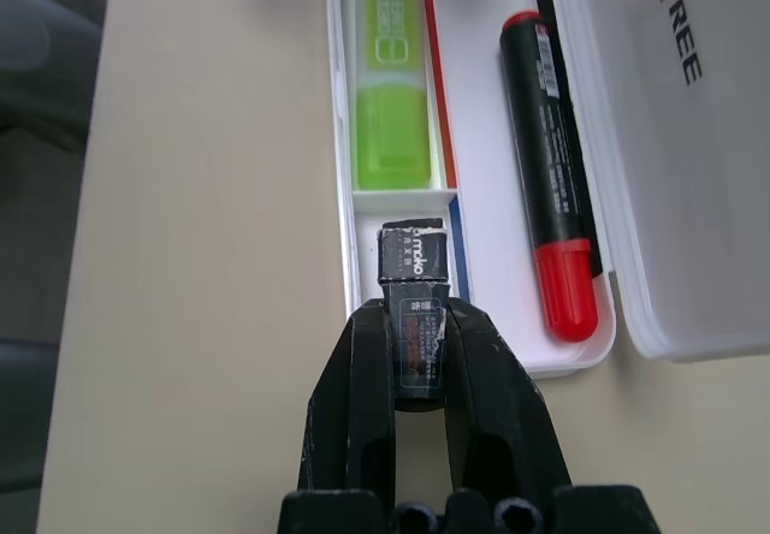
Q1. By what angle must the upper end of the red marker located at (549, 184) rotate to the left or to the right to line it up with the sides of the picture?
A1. turn it 9 degrees to the right

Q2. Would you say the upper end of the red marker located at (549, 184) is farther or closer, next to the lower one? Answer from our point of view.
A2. farther

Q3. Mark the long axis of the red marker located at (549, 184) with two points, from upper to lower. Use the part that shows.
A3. (521, 13) and (575, 341)

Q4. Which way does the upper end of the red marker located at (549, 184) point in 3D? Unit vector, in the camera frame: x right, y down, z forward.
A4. (-0.08, -0.97, 0.25)

